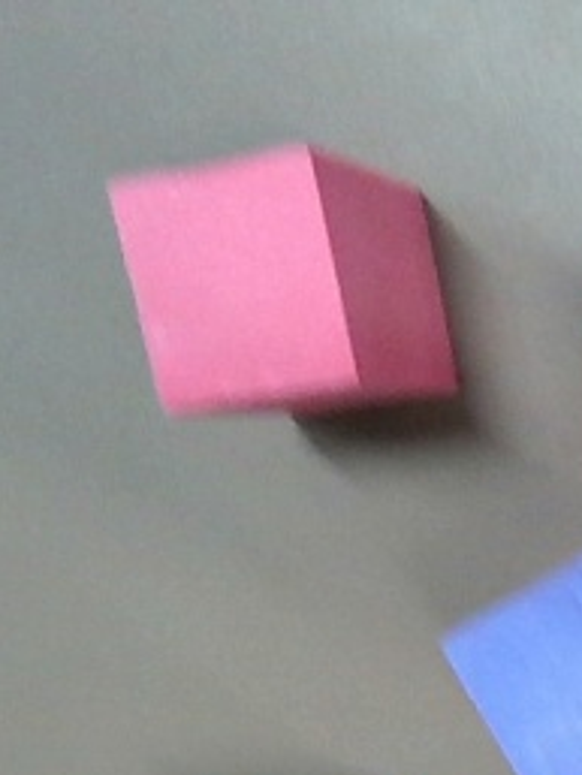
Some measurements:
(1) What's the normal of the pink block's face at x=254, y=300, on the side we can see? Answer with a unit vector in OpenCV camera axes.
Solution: (-0.53, -0.01, -0.85)
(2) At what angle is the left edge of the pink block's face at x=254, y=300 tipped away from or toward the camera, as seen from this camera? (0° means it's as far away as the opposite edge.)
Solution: 33° away from the camera.
